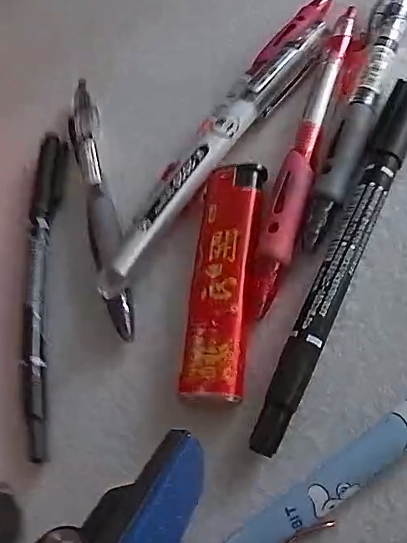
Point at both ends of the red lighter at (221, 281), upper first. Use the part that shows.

(237, 161) and (210, 401)

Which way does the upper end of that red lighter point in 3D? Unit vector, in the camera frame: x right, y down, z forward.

x=0.12, y=-0.91, z=0.41

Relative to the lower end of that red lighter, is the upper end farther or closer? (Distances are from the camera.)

Farther

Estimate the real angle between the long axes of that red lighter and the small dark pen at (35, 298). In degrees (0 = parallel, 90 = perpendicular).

14 degrees

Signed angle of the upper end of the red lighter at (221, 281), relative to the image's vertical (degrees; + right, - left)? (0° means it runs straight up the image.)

6

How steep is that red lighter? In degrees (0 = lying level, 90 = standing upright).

2 degrees

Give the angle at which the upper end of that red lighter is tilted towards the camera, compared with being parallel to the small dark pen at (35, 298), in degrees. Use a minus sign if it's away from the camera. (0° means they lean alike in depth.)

6

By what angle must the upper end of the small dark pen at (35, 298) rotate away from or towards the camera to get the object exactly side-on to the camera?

Turn it towards the camera by 32 degrees

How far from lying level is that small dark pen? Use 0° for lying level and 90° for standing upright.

1 degree

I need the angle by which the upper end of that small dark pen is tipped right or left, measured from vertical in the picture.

Right by 4 degrees

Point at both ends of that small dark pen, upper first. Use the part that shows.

(56, 133) and (35, 463)

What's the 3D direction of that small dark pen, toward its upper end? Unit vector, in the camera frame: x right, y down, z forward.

x=-0.09, y=-0.85, z=0.51

